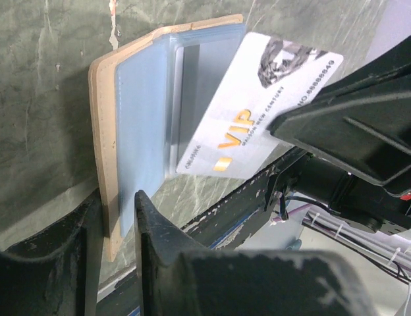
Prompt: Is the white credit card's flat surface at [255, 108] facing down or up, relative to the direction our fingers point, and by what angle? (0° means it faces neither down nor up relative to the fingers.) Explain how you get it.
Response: Normal (right, down, forward): x=0.22, y=0.70, z=-0.68
Fingers: x=-0.15, y=-0.77, z=0.62
Result: Up by 6 degrees

